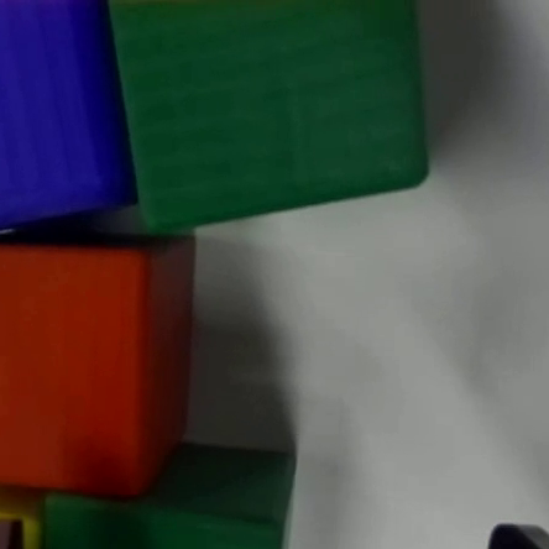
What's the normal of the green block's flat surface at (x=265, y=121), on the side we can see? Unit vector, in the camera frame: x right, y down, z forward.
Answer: [-0.07, 0.10, -0.99]
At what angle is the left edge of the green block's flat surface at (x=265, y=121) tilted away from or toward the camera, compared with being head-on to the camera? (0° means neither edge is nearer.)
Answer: Away from the camera by 5°.
